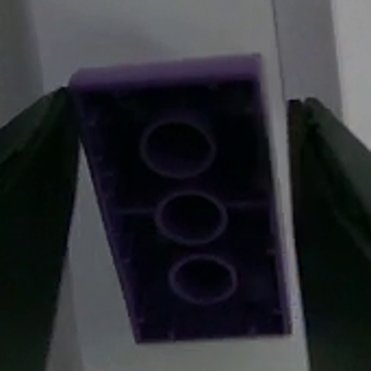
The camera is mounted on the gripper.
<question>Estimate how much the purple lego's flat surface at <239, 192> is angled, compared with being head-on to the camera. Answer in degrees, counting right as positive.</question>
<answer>-1</answer>
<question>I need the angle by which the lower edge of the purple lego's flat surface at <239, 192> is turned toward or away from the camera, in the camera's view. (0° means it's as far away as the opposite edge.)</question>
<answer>Away by 35 deg</answer>
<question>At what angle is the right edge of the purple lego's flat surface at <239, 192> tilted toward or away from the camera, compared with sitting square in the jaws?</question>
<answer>Toward by 1 deg</answer>
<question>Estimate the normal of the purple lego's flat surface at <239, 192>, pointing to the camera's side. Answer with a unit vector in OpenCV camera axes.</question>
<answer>x=-0.06, y=0.57, z=-0.82</answer>
